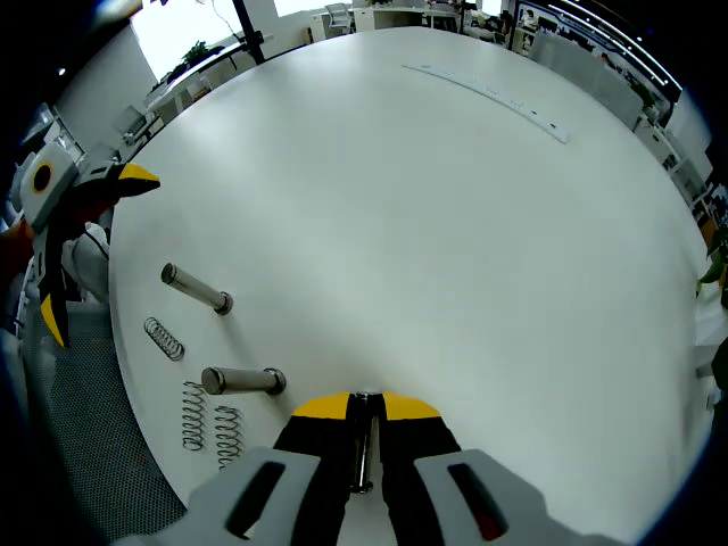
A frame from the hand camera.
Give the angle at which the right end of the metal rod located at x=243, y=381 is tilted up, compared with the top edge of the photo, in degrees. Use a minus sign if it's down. -1
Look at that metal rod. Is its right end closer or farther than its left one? farther
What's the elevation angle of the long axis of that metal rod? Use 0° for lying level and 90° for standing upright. 89 degrees
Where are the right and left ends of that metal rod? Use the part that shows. x=286, y=381 and x=201, y=379
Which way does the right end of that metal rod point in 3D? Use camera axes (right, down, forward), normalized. (0.12, 0.40, 0.91)
